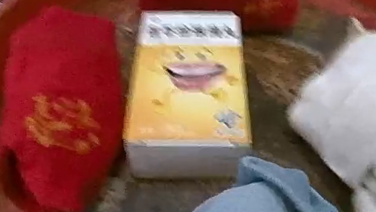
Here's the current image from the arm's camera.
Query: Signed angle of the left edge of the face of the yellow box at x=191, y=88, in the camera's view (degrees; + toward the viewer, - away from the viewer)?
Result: 0
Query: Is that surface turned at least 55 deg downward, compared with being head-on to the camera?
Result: no
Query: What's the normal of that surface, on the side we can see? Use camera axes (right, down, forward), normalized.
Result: [-0.01, -0.64, -0.77]
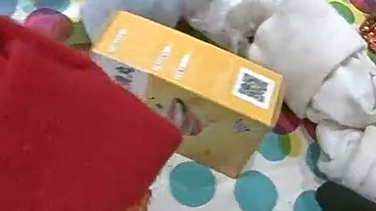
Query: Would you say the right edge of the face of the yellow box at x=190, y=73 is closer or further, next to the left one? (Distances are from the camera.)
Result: further
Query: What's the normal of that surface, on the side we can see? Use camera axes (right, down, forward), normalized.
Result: [0.20, -0.55, -0.81]
